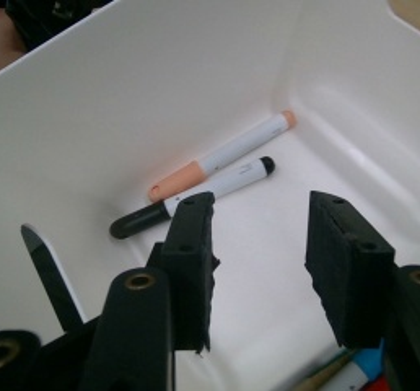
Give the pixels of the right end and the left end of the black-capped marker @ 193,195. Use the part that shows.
273,161 and 110,231
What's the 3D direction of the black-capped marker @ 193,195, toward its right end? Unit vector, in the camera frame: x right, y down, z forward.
x=0.92, y=-0.39, z=0.07
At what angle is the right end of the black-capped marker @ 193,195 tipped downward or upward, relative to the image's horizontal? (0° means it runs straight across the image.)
up by 23°
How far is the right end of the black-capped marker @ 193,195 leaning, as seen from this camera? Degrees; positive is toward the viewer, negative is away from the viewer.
-2
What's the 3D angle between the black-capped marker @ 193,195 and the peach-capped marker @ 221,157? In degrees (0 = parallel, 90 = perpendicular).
8°
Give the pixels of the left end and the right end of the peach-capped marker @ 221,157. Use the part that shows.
149,198 and 294,115
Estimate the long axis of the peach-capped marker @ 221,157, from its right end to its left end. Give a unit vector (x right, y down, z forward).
x=-0.86, y=0.50, z=-0.12
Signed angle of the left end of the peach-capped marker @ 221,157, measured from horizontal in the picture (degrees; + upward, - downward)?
-30
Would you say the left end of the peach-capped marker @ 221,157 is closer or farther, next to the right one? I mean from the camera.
closer
